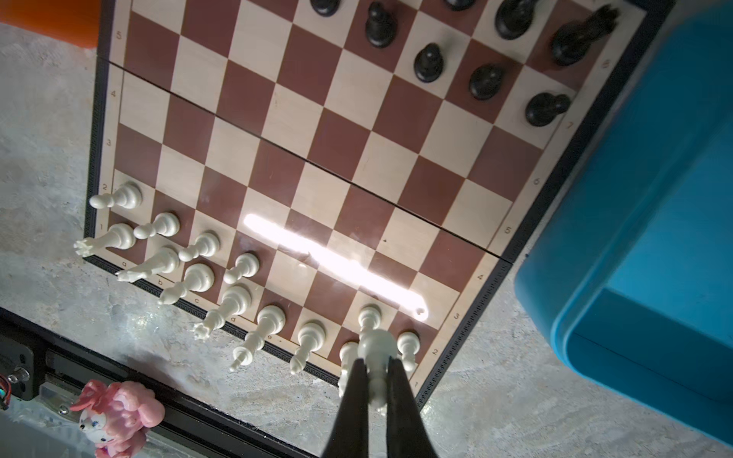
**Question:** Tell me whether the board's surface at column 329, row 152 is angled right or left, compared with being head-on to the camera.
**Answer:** left

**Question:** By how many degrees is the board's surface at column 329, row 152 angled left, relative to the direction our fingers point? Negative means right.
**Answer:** 7

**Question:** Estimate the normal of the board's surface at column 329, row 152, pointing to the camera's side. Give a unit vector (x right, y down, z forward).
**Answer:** (-0.15, 0.28, -0.95)

